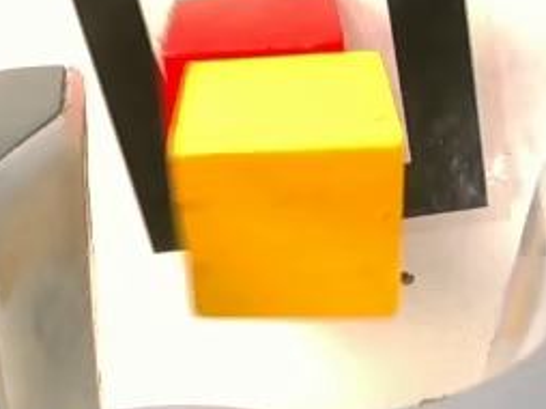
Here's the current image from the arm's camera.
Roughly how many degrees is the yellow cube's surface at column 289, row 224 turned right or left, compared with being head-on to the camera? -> 1 deg right
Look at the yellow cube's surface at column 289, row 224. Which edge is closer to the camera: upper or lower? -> upper
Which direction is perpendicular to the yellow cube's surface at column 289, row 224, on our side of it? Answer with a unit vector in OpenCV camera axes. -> (0.00, 0.53, -0.85)
